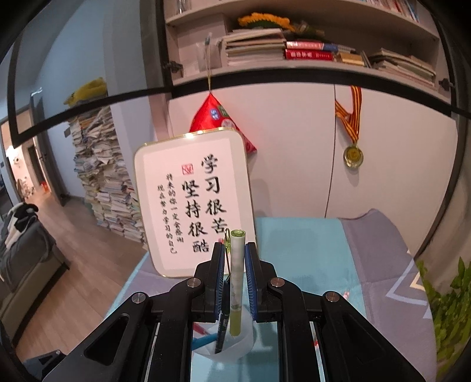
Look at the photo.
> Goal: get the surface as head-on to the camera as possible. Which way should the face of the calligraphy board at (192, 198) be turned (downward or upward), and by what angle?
Turn it 6° up.
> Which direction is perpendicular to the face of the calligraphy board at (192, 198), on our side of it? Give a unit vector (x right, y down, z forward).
[0.00, 0.06, -1.00]
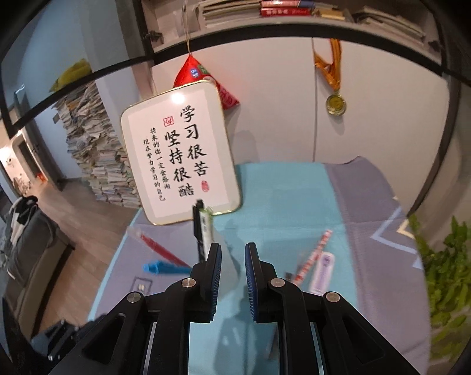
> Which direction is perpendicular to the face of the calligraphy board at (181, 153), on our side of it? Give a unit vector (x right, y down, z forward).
[0.02, 0.25, -0.97]
